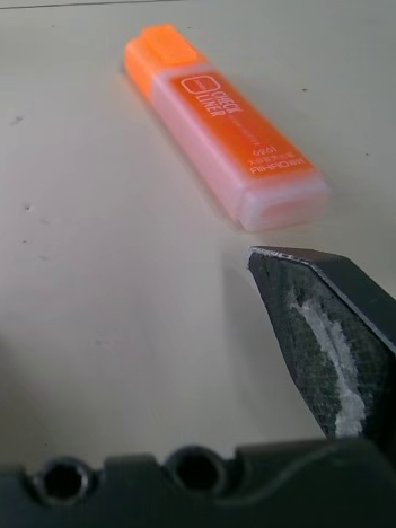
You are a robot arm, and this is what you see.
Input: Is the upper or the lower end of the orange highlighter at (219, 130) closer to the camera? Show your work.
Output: Ends: lower (303, 228); upper (136, 35)
Axis, upper to lower (right, down, forward): x=0.43, y=0.74, z=-0.52
Result: Lower.
